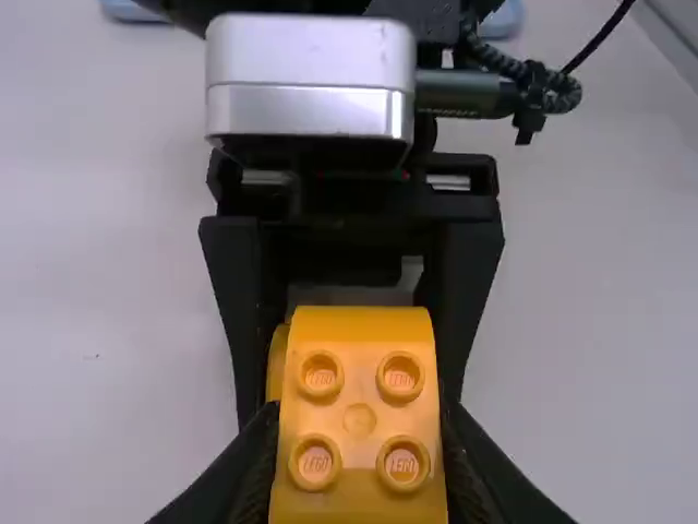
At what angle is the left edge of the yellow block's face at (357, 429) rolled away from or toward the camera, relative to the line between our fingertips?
1 degree toward the camera.
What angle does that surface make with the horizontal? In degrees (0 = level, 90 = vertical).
9 degrees.
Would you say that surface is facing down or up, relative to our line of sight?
Up.
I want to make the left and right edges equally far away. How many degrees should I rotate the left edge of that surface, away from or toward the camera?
Turn it 1 degree away from the camera.
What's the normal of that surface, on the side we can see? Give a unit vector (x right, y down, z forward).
x=0.00, y=-0.51, z=-0.86
